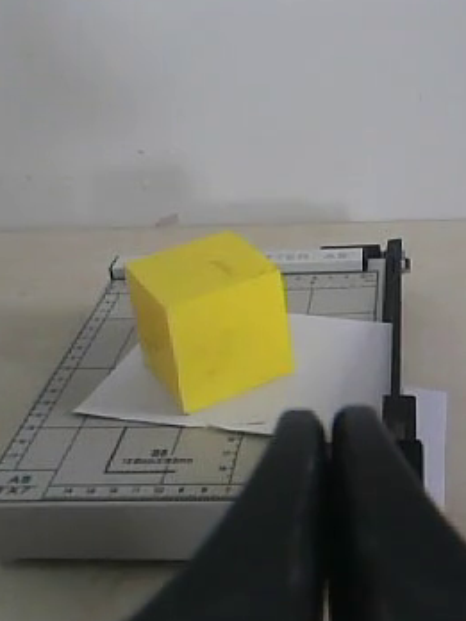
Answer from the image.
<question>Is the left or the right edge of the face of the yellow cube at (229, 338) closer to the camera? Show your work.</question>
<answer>Normal (right, down, forward): (0.41, 0.39, -0.82)
Result: Left.</answer>
